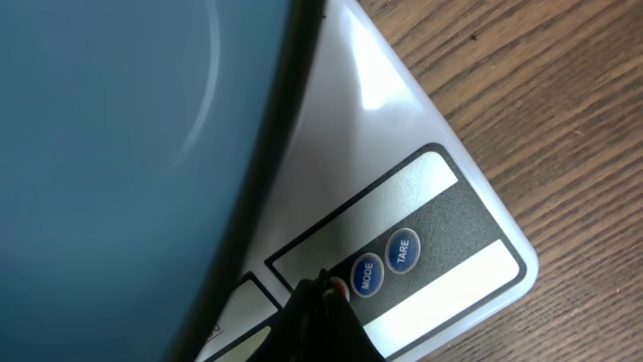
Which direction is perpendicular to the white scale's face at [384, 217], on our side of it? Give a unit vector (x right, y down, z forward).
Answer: x=-0.06, y=0.18, z=-0.98
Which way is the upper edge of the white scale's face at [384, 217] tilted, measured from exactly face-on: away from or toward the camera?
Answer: Toward
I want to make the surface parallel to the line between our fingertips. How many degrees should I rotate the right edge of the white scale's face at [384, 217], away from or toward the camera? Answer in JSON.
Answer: {"turn": "away", "degrees": 3}
